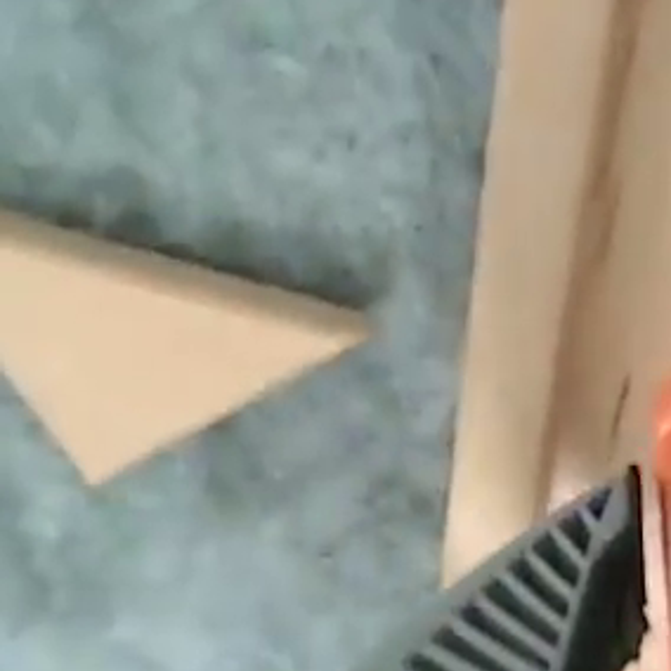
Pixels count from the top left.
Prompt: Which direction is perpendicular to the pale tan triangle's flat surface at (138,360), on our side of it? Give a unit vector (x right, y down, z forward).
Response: [-0.31, 0.33, -0.89]

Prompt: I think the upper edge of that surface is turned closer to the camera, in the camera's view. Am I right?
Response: yes

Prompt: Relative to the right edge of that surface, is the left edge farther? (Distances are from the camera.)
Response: yes

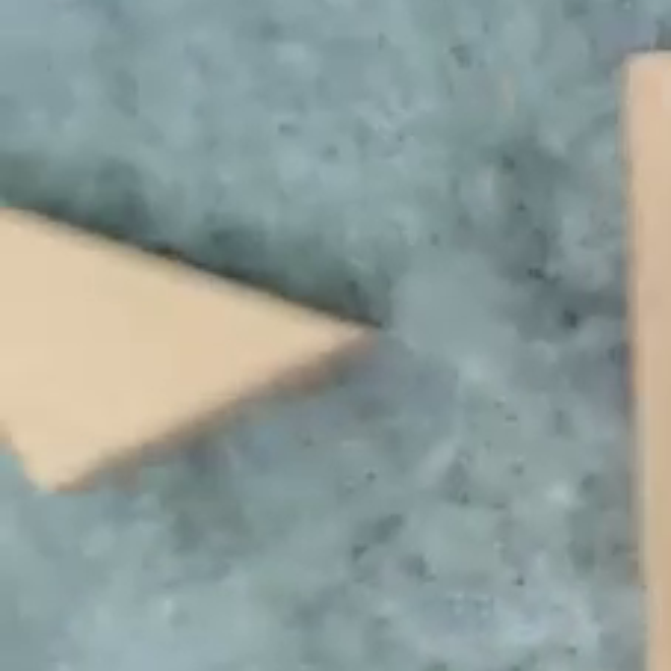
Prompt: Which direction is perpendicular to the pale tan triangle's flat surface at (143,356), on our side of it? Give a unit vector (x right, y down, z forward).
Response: [-0.34, -0.01, -0.94]

